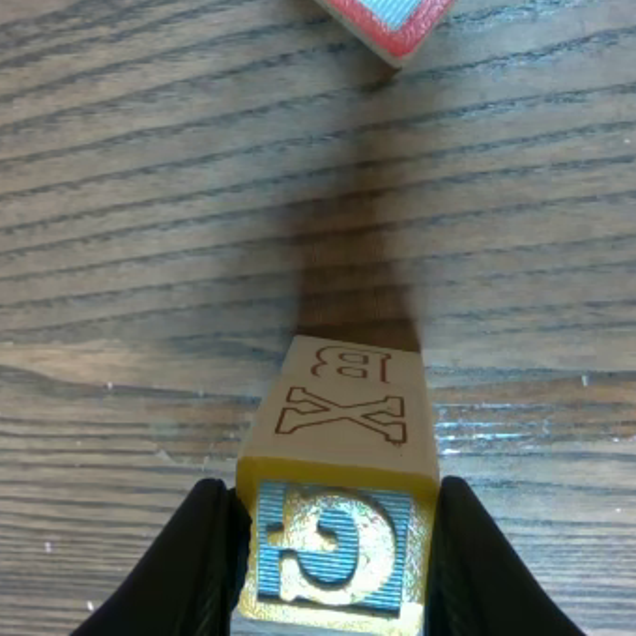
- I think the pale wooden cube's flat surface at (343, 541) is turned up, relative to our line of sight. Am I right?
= No
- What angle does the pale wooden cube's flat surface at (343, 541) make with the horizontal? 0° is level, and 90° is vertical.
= 12°
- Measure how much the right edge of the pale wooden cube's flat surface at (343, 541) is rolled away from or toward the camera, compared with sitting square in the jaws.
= Toward by 8°
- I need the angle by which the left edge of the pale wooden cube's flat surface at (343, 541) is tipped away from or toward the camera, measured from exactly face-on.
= Away by 6°
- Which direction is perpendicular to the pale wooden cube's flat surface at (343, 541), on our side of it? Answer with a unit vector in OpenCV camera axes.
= [-0.12, 0.13, -0.98]
